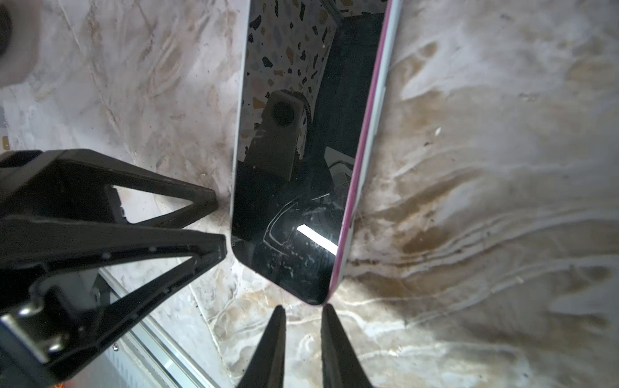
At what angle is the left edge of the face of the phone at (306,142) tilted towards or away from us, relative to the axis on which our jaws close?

away by 21 degrees

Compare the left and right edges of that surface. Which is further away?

left

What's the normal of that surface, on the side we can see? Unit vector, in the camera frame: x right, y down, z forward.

(-0.33, 0.12, -0.94)

